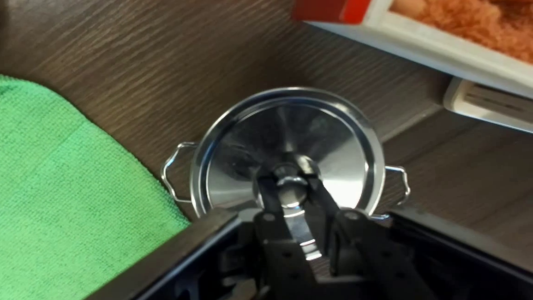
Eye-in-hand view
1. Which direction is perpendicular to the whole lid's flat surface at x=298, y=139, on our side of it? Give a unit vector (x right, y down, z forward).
x=0.11, y=0.30, z=-0.95
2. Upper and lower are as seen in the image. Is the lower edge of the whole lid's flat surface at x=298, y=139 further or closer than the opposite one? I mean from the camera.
further
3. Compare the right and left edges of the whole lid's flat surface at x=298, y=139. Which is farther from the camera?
the right edge
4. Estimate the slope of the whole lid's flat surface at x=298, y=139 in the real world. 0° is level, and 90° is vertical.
4 degrees
